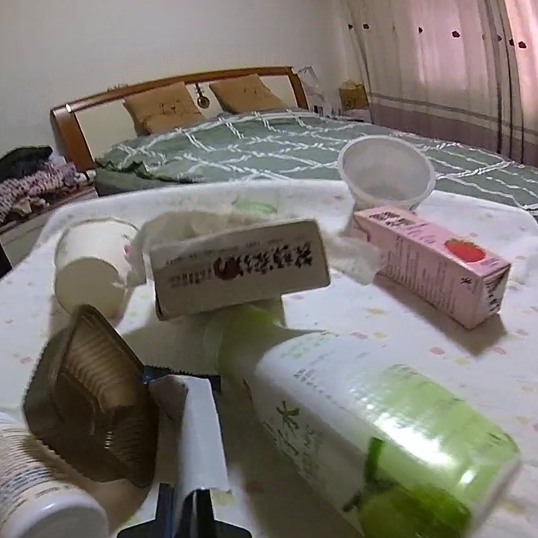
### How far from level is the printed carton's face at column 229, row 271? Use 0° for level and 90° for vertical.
63°

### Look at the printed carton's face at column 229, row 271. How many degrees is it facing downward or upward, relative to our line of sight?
1° down

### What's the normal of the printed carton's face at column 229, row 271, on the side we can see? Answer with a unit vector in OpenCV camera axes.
x=0.12, y=0.01, z=-0.99

